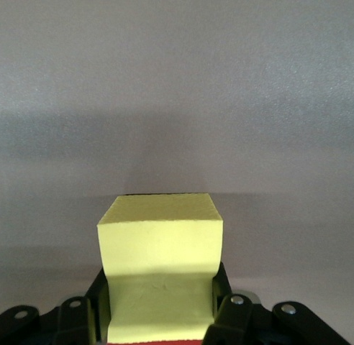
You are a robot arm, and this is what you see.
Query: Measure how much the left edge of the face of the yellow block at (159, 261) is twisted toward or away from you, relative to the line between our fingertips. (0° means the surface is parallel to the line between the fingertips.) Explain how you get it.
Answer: Normal (right, down, forward): [0.03, 0.16, -0.99]
Line between the fingertips: [1.00, -0.01, -0.01]
Result: 2 degrees toward
